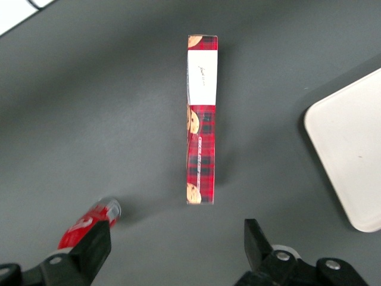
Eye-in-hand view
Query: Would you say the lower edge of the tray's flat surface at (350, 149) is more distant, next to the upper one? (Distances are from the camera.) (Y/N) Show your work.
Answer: Normal (right, down, forward): x=0.00, y=0.11, z=-0.99
Result: Y
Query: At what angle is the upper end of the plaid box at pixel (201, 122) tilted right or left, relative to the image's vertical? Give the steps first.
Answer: Ends: upper (203, 35); lower (199, 204)
Result: Right by 1°.
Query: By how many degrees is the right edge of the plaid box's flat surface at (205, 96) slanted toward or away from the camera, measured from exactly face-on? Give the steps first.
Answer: Normal (right, down, forward): x=0.01, y=0.08, z=-1.00
Result: Away from the camera by 4°.
